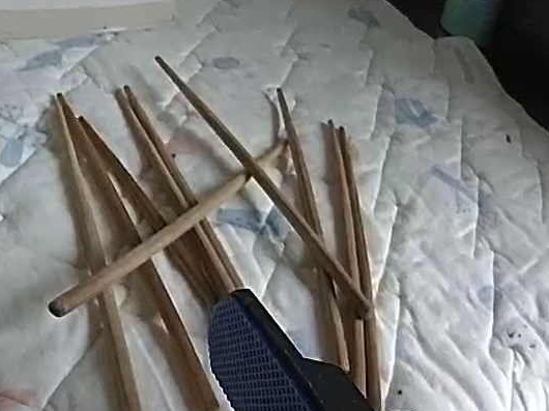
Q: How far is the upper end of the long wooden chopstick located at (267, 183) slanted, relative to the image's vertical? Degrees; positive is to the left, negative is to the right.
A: 40
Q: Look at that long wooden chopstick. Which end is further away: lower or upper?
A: the upper end
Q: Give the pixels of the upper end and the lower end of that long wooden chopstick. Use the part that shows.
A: (156, 58) and (368, 313)
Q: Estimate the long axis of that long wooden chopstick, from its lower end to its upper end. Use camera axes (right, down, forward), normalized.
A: [-0.54, -0.64, 0.55]
